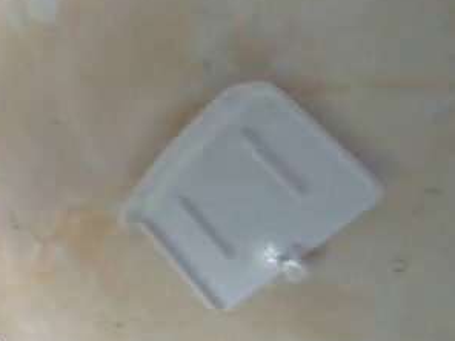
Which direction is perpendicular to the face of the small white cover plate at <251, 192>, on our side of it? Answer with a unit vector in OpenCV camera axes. (-0.51, 0.24, -0.83)
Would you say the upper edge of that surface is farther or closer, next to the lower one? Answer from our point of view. closer
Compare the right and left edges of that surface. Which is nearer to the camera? right
